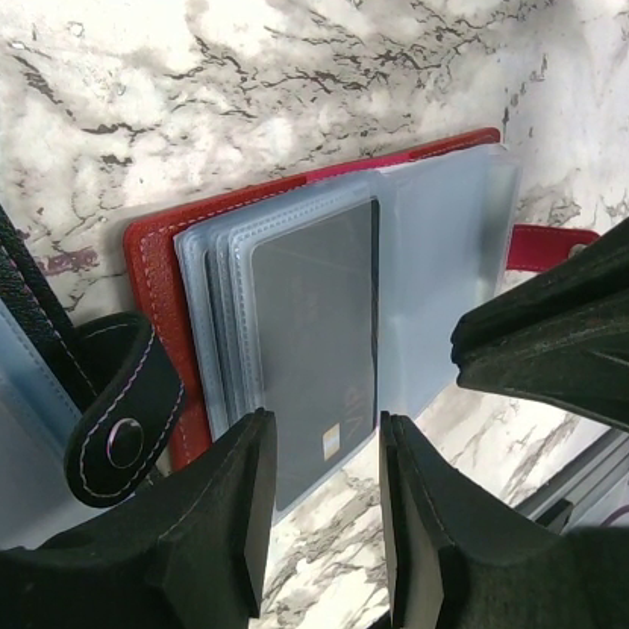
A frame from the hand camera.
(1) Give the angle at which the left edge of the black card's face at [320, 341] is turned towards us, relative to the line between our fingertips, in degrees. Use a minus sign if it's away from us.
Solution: 53
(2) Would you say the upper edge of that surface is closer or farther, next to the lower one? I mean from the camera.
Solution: Closer.
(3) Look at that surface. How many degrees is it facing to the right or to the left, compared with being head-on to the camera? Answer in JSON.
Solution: {"direction": "right", "degrees": 53}
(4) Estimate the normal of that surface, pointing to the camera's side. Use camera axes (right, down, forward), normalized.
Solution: x=0.76, y=0.26, z=-0.60
